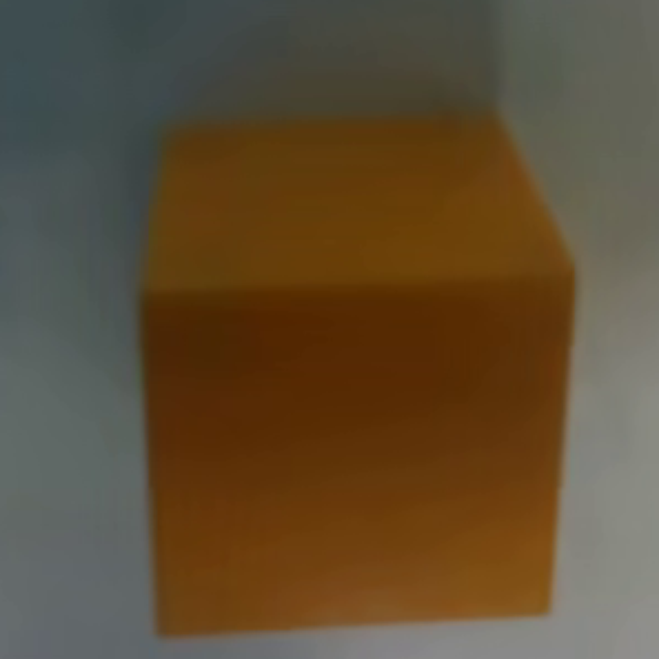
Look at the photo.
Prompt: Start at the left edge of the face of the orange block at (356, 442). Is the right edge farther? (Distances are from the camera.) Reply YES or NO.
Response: YES

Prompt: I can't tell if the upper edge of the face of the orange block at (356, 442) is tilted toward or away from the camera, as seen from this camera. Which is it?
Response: toward the camera

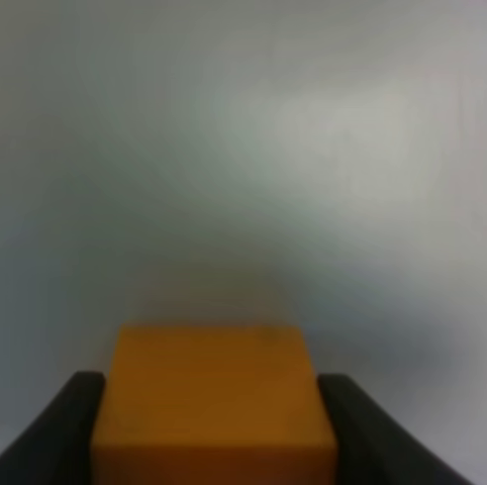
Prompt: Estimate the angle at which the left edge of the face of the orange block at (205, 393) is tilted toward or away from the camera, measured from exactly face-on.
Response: 4° toward the camera

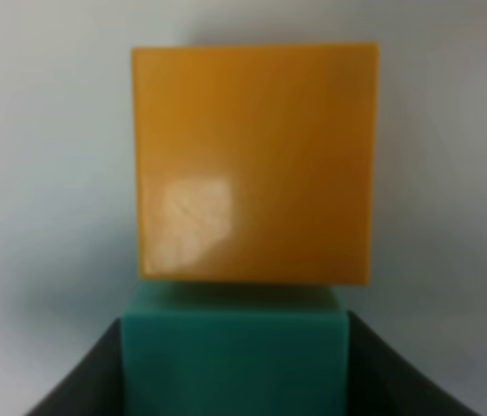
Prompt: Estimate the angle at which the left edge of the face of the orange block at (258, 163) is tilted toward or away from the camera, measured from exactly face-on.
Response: 1° away from the camera

